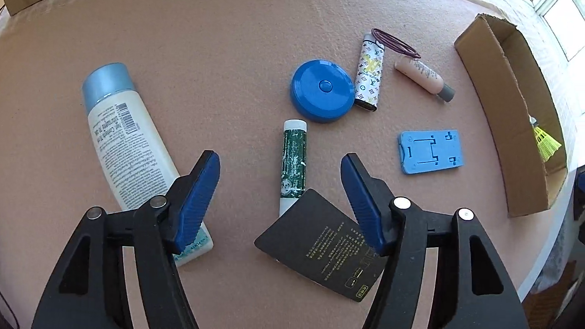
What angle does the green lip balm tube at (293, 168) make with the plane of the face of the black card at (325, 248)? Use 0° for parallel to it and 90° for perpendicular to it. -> 3°
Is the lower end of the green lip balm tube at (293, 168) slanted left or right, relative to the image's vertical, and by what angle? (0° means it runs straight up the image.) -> left by 4°
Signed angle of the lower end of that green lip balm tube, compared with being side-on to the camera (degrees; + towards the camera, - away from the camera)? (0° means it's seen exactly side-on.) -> 10
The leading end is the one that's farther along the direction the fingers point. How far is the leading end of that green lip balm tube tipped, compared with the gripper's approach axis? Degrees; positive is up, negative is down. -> 47
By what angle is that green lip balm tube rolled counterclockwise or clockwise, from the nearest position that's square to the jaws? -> clockwise by 6°
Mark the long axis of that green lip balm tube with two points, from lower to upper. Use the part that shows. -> (289, 217) and (296, 119)
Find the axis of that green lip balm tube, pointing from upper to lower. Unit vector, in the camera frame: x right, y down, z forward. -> [-0.06, 0.98, -0.18]
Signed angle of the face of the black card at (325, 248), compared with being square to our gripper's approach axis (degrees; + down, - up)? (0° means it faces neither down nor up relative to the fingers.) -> -38
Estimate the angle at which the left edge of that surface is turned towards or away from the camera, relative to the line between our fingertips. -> towards by 17°
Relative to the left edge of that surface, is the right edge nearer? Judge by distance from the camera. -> no
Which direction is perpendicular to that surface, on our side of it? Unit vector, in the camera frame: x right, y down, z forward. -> [0.36, -0.09, -0.93]
